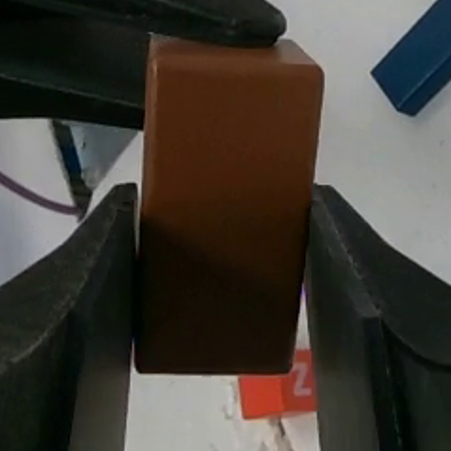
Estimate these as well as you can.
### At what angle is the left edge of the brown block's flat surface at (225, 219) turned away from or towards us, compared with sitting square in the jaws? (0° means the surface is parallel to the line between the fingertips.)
7 degrees towards us.

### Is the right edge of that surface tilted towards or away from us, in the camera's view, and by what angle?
6 degrees away from us.

